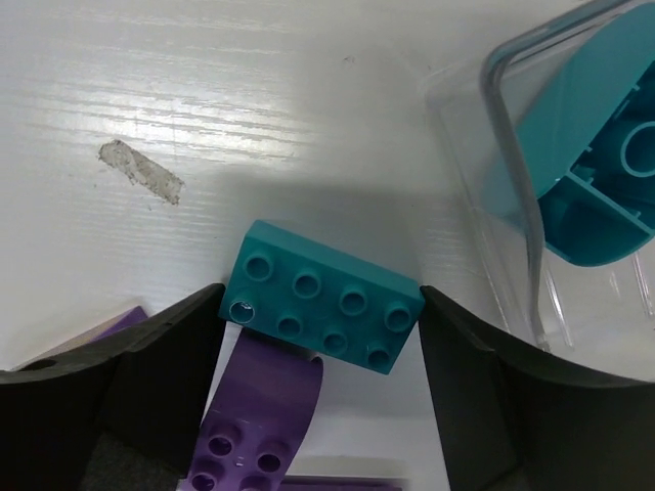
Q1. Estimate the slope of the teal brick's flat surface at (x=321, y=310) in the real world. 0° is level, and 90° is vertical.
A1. 2 deg

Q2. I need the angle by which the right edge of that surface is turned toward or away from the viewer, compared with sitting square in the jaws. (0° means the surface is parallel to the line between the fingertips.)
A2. away by 1 deg

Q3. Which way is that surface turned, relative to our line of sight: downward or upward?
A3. down

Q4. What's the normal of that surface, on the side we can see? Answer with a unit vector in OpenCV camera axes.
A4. x=-0.01, y=0.27, z=-0.96

